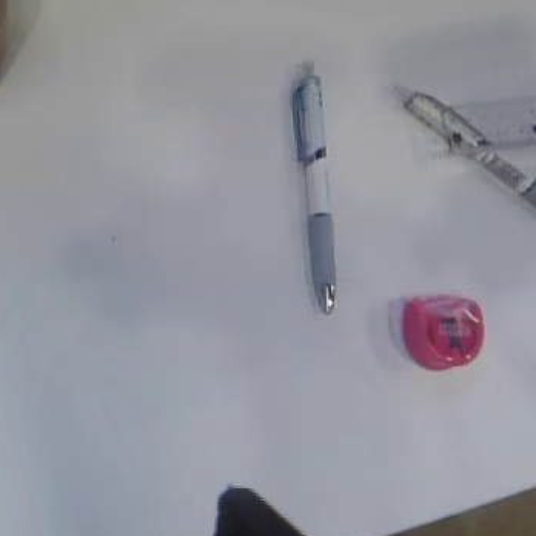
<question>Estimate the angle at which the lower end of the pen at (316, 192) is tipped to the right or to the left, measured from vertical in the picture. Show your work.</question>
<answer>Ends: lower (329, 313); upper (304, 66)
Result: 6° to the right.</answer>
